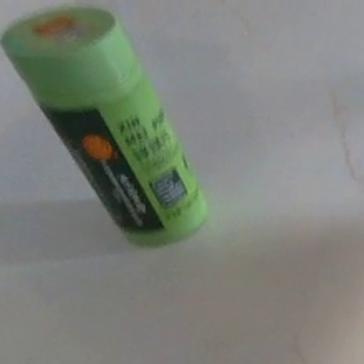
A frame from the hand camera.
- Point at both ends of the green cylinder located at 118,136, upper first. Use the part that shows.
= 45,12 and 178,239
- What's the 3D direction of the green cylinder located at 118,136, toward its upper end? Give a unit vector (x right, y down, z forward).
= [-0.34, -0.79, -0.51]
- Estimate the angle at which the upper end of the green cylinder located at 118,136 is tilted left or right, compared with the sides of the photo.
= 30° left
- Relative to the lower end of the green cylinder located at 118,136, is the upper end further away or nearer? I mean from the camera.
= nearer
